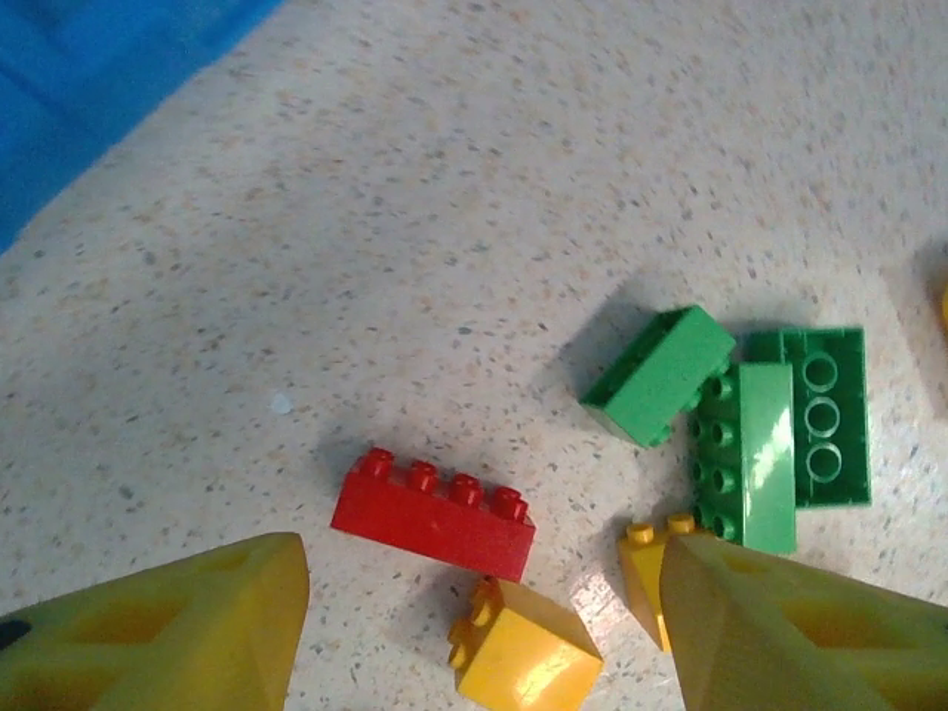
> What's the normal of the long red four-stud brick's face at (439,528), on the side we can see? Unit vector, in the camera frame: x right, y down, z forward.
[0.06, -0.02, -1.00]
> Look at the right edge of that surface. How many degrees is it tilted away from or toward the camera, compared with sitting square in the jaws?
Away by 5 degrees.
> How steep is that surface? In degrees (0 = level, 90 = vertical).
0 degrees.
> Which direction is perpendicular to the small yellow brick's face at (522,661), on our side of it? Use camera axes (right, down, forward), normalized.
[0.06, 0.00, -1.00]
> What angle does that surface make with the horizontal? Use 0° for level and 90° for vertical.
1 degree.
